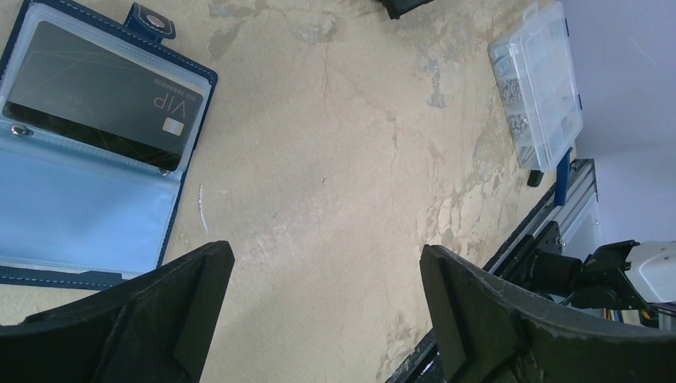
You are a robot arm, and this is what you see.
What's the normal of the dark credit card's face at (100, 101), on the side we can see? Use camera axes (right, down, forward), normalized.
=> x=0.57, y=0.12, z=-0.81
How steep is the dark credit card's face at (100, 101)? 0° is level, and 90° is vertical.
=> 3°
